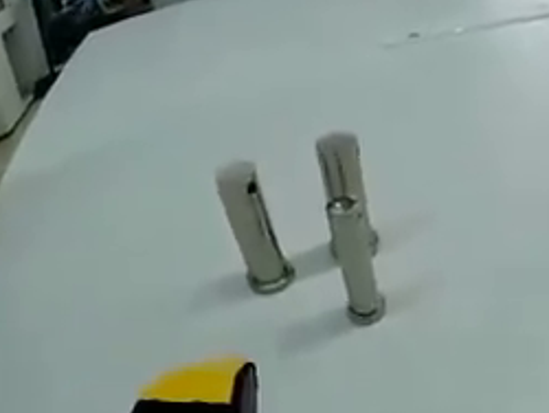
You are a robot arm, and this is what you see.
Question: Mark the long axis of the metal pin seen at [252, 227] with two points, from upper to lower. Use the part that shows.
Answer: [231, 163] and [276, 291]

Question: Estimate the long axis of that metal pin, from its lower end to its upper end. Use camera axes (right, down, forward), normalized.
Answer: x=-0.24, y=-0.78, z=-0.57

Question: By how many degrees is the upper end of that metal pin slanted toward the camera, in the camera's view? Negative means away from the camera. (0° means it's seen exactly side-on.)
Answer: 37

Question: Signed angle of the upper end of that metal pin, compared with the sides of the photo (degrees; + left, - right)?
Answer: 20

